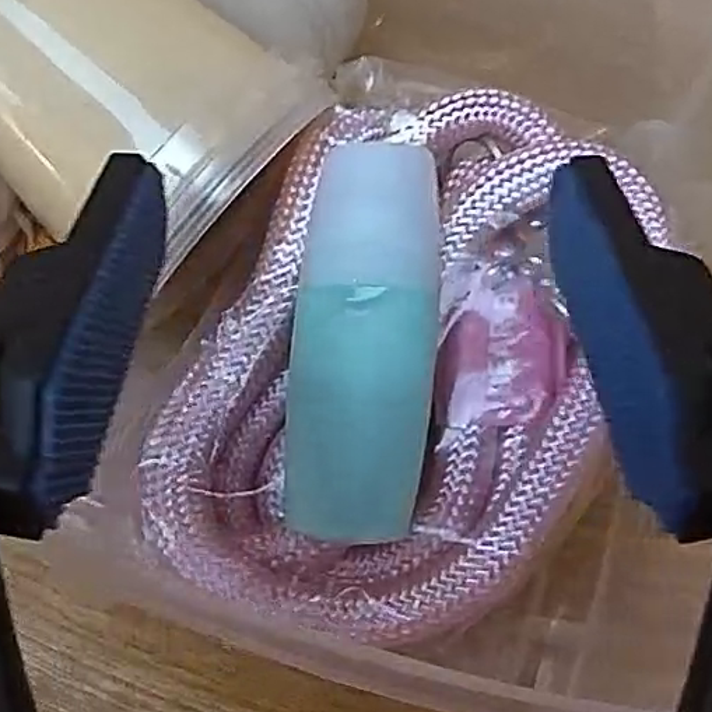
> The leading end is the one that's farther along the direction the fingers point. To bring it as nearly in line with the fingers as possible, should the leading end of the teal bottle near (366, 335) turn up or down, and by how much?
turn it 43° down
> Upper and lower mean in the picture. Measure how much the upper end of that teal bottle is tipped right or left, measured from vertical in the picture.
3° right
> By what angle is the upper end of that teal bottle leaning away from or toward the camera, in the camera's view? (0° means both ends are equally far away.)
8° away from the camera
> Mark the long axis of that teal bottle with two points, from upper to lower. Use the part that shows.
(378, 122) and (353, 544)
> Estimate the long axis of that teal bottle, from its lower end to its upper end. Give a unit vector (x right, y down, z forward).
[0.06, -0.99, 0.10]
